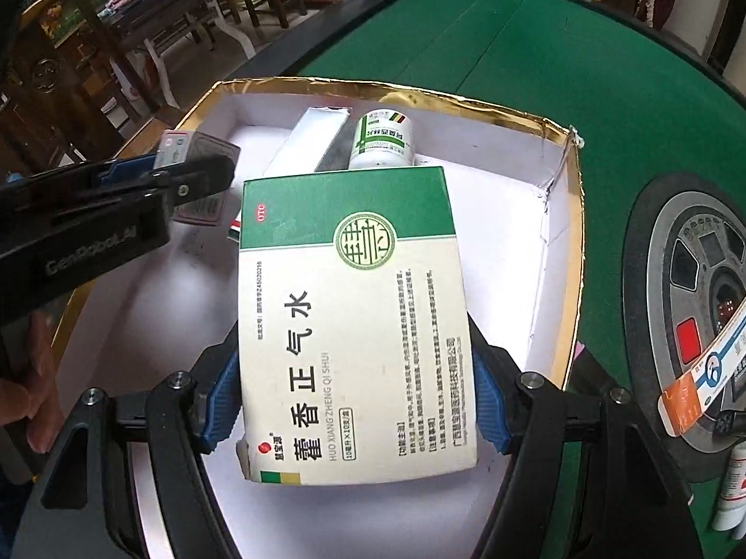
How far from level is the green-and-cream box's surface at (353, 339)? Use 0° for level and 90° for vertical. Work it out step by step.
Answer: Normal (right, down, forward): [0.05, -0.21, -0.98]
Up: [-0.07, -0.35, -0.93]
Result: 11 deg
